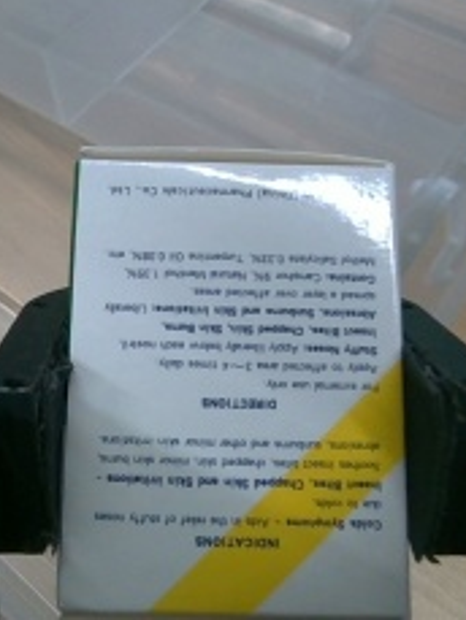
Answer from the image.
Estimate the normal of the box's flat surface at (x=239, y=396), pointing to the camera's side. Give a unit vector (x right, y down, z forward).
[0.09, -0.19, -0.98]
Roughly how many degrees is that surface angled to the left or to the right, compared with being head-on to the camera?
6 degrees right
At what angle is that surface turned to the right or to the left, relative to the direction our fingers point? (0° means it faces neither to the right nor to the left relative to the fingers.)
2 degrees left
